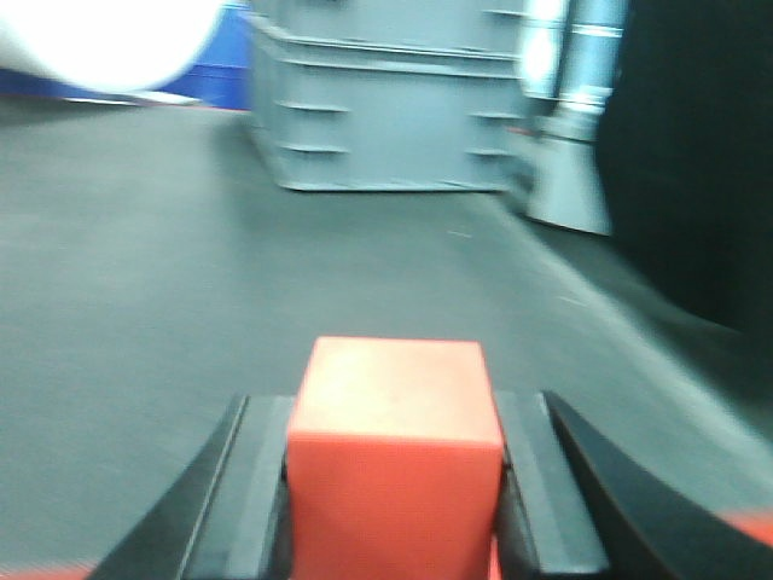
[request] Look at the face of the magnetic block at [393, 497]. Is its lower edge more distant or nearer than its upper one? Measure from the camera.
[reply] More distant
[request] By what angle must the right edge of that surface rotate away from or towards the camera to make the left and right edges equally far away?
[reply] 0°
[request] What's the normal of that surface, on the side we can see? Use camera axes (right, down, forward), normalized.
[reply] (0.00, 0.35, -0.94)
